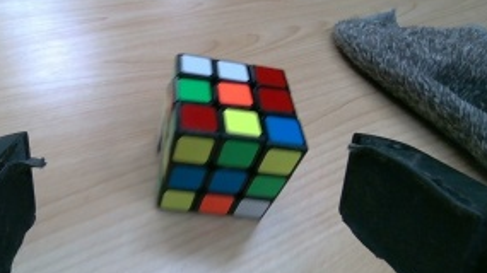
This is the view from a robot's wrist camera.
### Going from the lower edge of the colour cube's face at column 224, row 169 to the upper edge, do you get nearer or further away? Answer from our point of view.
nearer

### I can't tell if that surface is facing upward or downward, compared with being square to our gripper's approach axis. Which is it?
downward

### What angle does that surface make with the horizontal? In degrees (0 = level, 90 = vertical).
87°

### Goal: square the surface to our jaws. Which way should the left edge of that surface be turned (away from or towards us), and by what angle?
turn it towards us by 4°

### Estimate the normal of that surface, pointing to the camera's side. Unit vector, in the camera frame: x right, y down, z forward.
x=0.11, y=0.68, z=-0.72

